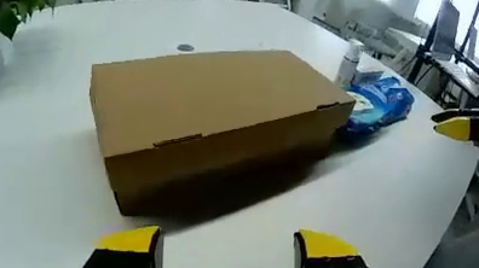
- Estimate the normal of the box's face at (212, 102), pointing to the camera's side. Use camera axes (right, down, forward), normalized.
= [0.17, -0.75, -0.64]
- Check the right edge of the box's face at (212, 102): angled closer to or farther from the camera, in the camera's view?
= farther
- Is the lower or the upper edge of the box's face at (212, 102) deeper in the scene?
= upper
